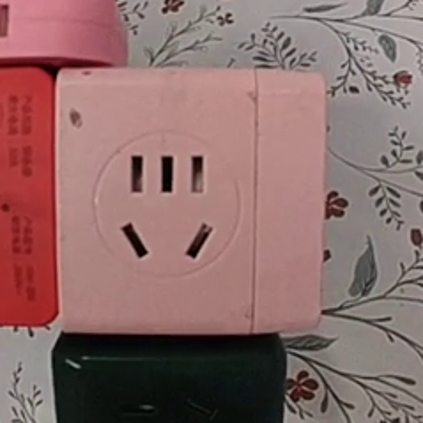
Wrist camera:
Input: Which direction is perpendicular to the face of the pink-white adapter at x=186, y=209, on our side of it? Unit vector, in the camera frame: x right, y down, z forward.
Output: (0.04, 0.12, -0.99)
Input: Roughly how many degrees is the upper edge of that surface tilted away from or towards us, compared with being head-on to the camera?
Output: 7° towards
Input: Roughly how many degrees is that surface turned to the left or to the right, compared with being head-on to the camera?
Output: 0°
